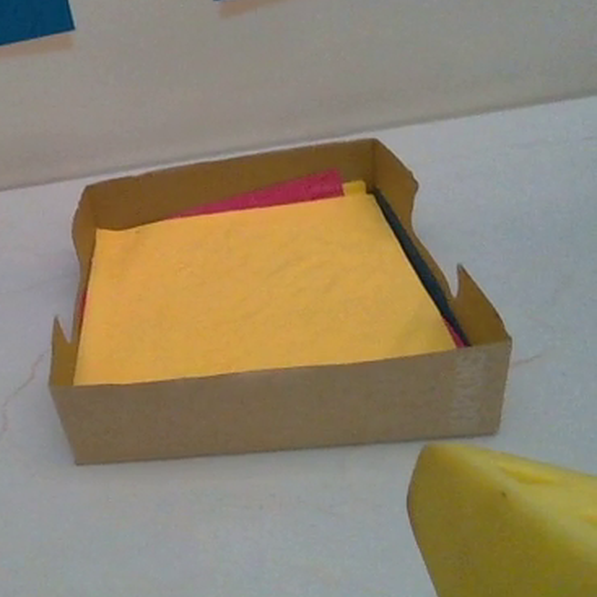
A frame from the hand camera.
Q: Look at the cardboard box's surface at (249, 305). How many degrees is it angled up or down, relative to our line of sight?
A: 48° up
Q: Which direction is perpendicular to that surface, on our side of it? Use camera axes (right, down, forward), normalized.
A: (-0.03, -0.75, -0.66)
